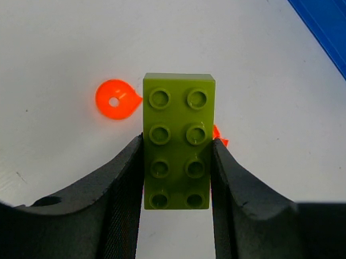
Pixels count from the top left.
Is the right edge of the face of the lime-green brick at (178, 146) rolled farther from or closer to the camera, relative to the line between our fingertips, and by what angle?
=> 3° farther from the camera.
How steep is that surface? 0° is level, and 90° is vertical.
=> 35°.
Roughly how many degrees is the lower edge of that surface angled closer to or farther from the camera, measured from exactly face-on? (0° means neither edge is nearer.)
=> 18° farther from the camera.
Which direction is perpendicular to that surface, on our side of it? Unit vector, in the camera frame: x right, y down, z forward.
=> x=-0.01, y=0.26, z=-0.97
